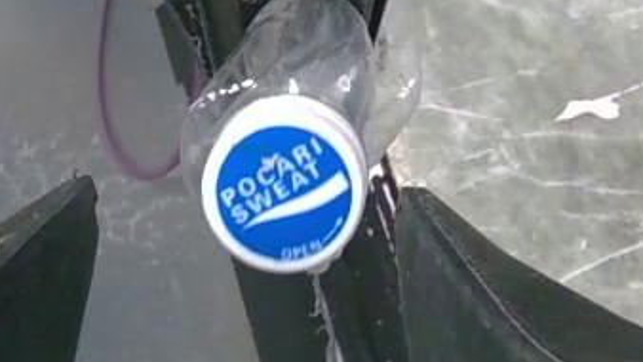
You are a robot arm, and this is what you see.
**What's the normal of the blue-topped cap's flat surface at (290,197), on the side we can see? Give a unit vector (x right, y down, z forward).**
(0.03, 0.16, -0.99)

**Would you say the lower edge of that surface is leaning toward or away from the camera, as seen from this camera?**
away from the camera

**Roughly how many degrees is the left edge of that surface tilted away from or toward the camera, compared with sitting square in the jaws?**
away from the camera by 1 deg

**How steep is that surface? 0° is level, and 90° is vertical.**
31 deg

